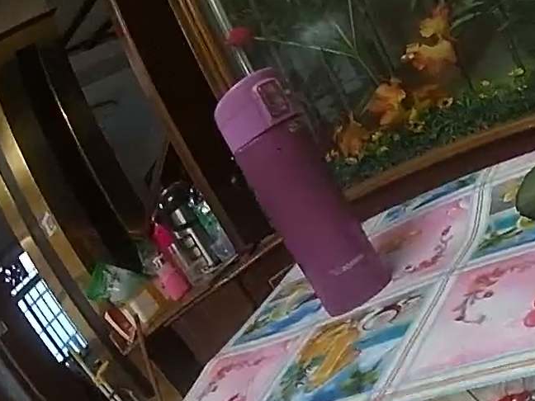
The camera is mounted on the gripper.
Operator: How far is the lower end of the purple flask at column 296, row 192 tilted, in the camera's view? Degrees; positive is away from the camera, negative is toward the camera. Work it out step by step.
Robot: Ends: lower column 365, row 303; upper column 233, row 83
Axis, upper to lower (right, down, forward): (0.56, 0.83, 0.07)
Result: 5
